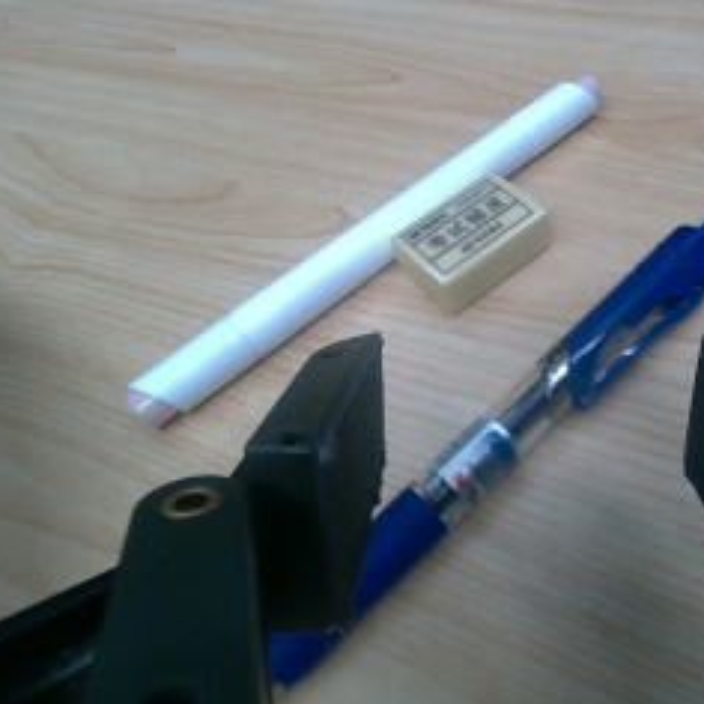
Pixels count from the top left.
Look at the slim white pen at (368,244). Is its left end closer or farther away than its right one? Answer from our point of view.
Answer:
closer
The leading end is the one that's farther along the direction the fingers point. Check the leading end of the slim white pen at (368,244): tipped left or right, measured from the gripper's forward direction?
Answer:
right
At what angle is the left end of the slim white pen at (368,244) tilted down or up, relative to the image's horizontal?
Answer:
down by 37°
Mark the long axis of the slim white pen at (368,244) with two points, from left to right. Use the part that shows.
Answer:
(138,415) and (594,76)
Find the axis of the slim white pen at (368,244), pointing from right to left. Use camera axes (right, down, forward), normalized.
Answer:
x=-0.77, y=0.62, z=-0.14
